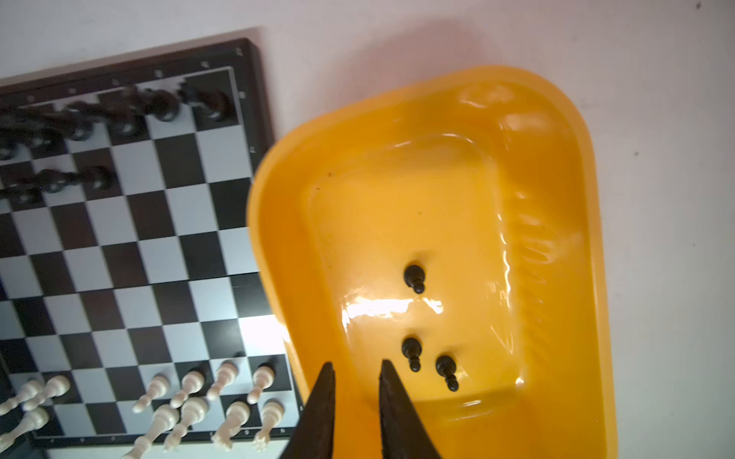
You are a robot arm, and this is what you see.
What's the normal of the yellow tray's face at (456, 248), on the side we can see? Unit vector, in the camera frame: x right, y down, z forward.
(-0.01, 0.21, -0.98)
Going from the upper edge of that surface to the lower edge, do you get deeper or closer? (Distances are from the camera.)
deeper
